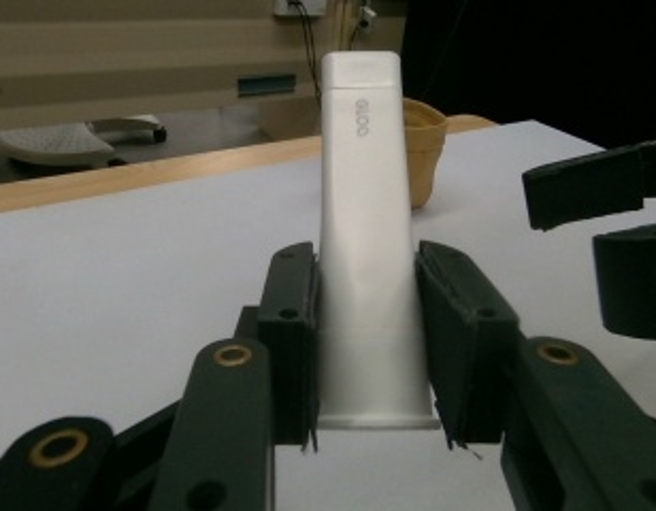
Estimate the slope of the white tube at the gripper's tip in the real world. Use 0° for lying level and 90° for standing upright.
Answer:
35 degrees
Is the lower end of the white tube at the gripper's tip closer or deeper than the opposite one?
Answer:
closer
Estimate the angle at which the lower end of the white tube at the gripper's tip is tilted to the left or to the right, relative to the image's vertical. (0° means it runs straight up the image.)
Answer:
right by 3 degrees
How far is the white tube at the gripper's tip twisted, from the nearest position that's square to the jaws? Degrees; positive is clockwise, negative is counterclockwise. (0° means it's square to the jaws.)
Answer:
0
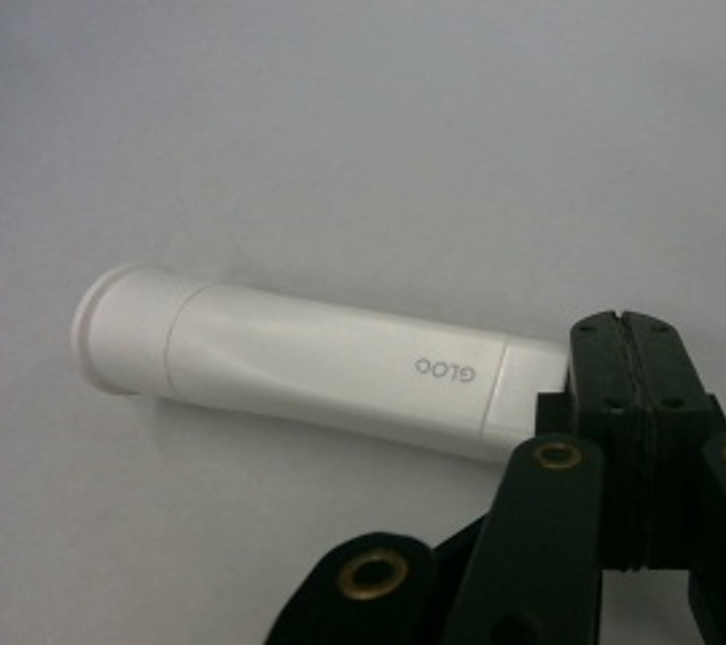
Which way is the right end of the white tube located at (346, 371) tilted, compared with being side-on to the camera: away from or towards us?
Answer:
towards
